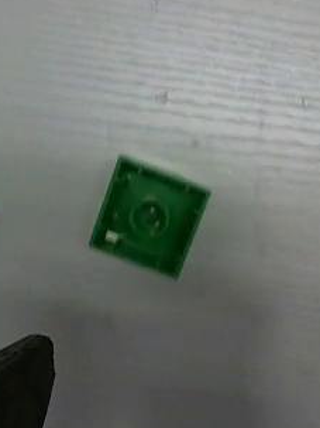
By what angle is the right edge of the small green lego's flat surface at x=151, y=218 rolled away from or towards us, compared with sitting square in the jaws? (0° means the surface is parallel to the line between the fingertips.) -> 0°
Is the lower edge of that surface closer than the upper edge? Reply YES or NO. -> NO
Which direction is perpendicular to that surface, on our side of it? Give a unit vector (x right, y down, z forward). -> x=-0.11, y=0.21, z=-0.97
